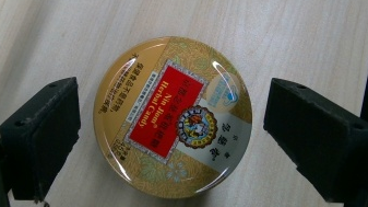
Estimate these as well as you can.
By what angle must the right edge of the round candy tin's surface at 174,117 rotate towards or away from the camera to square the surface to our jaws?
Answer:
turn it towards the camera by 2 deg
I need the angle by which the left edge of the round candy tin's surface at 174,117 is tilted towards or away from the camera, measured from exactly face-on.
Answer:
towards by 7 deg
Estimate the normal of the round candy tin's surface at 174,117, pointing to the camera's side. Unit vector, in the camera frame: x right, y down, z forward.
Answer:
[0.17, -0.03, -0.99]
